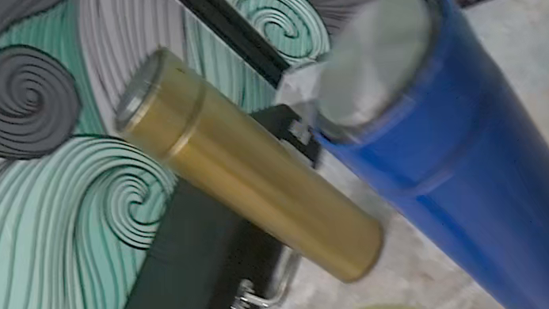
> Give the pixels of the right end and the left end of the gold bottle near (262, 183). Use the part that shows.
(373, 263) and (128, 85)
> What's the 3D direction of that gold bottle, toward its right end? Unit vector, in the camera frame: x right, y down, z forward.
[0.75, 0.52, 0.42]
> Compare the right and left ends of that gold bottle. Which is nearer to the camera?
left
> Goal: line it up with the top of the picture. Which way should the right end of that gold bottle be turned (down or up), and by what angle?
turn it 36° up
